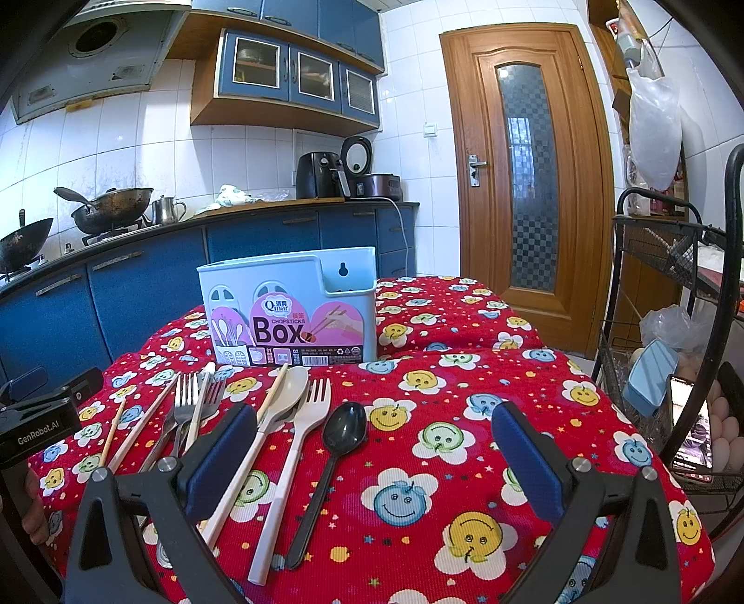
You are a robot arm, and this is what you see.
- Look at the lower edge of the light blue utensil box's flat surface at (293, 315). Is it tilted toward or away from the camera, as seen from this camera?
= away
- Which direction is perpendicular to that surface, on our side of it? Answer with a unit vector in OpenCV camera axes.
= x=0.00, y=0.26, z=-0.97
